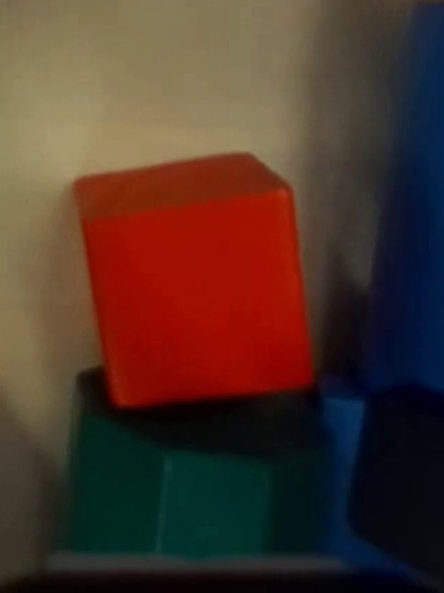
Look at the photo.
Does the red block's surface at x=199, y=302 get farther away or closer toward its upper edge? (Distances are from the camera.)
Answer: Closer
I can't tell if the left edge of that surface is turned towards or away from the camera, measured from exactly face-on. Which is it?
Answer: Towards
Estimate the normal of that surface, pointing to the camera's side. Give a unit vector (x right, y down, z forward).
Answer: (0.20, 0.20, -0.96)
